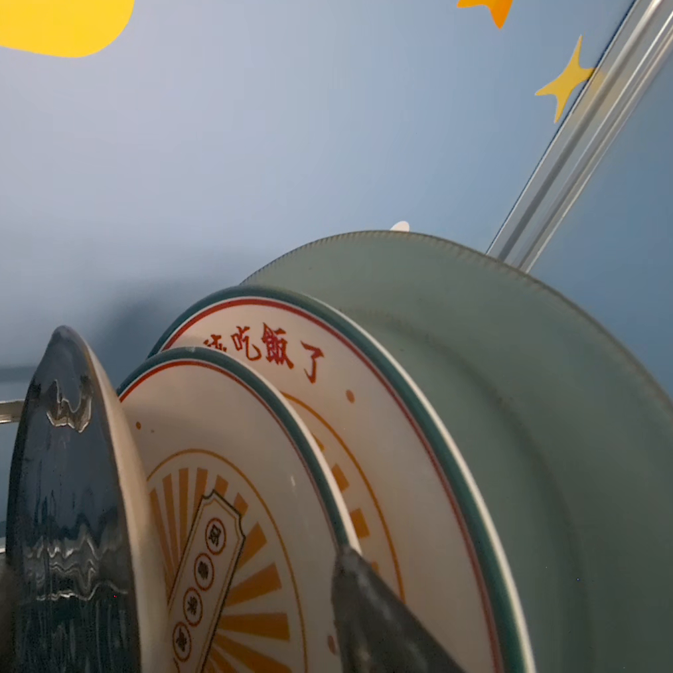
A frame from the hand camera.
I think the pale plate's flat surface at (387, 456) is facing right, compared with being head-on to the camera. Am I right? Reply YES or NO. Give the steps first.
Normal (right, down, forward): (-0.63, -0.15, -0.76)
Result: NO
